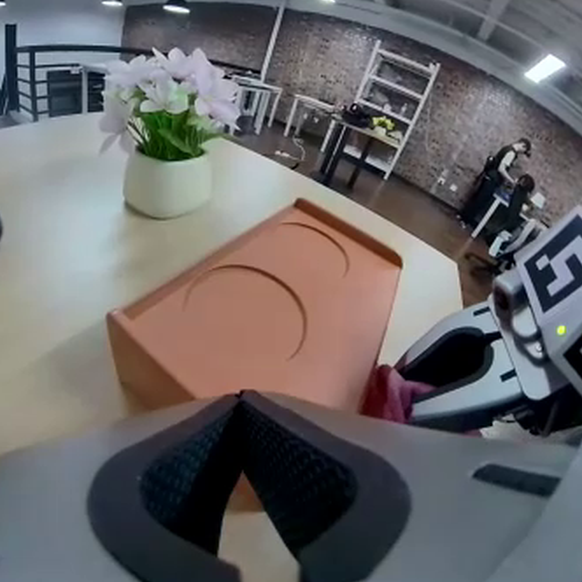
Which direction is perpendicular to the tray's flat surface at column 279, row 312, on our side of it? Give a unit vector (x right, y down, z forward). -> x=0.37, y=-0.65, z=-0.66
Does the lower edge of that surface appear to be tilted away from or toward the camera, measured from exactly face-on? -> toward the camera
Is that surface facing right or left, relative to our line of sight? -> right
